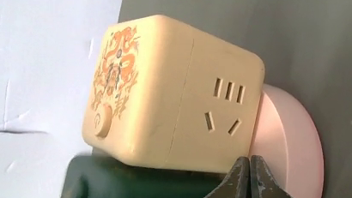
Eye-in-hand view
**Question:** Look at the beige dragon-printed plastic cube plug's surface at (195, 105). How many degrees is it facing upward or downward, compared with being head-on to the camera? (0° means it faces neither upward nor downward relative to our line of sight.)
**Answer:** 7° downward.

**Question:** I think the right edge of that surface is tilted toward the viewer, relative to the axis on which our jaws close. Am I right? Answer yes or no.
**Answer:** No.

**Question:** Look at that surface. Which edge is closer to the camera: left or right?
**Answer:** The left edge.

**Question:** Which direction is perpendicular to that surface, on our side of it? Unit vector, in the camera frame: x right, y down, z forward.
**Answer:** (0.43, 0.10, -0.90)

